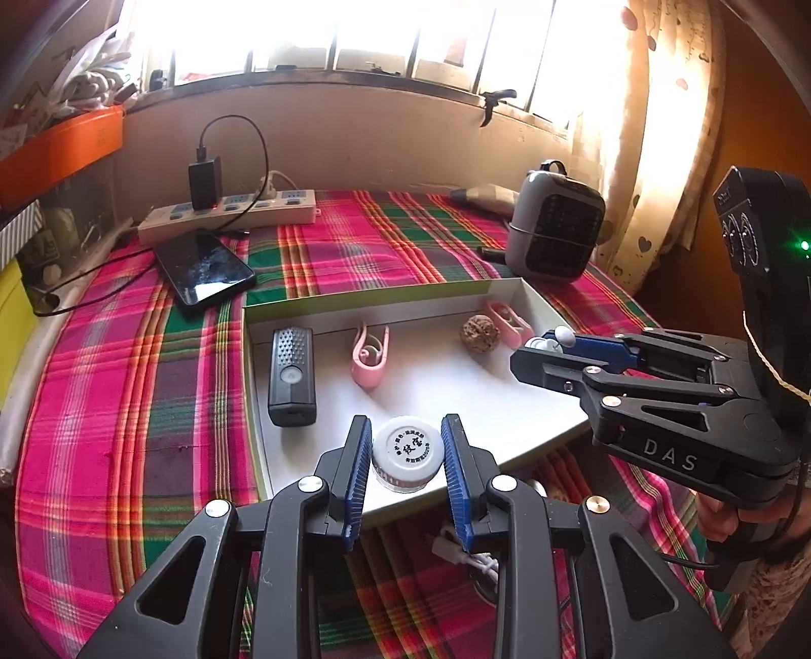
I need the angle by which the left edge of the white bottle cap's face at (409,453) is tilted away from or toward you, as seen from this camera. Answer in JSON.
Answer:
{"direction": "toward", "degrees": 5}
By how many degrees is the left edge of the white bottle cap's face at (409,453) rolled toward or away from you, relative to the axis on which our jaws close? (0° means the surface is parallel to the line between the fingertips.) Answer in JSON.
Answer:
{"direction": "toward", "degrees": 4}
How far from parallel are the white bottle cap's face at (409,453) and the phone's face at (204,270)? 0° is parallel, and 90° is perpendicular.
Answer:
10°
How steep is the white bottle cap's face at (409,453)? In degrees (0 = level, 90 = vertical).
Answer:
10°
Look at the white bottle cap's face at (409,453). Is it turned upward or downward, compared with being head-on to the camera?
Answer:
Up
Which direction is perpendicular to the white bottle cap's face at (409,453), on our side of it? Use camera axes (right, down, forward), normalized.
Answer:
x=0.08, y=-0.64, z=-0.76
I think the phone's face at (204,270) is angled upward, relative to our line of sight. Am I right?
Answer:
Yes
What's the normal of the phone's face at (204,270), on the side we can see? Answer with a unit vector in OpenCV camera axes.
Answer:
x=0.18, y=-0.73, z=-0.66
